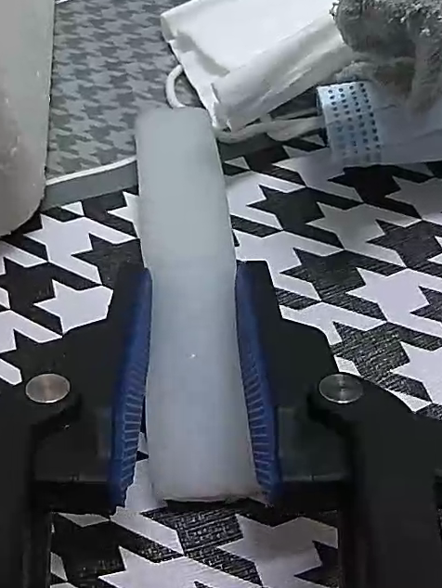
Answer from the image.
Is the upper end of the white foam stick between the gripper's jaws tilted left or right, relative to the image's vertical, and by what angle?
left by 4 deg
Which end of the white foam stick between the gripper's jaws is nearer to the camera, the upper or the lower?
lower
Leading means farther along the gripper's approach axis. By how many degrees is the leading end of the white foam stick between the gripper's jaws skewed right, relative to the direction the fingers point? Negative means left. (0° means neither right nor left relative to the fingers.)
-4
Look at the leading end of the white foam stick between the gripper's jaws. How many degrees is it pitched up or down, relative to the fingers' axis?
up by 30 deg
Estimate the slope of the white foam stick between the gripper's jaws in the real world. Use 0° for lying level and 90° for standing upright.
2 deg
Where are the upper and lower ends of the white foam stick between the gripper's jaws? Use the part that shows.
(176, 106) and (204, 501)
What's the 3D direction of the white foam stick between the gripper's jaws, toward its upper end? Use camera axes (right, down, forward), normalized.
[-0.09, -0.88, 0.47]
